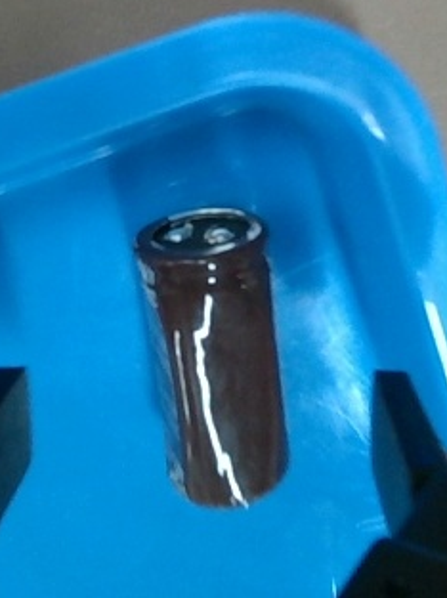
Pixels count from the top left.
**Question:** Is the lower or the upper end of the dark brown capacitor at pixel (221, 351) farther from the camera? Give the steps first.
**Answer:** Ends: upper (204, 208); lower (240, 508)
Axis, lower to upper (right, down, forward): x=-0.11, y=-0.90, z=-0.41
Result: Lower.

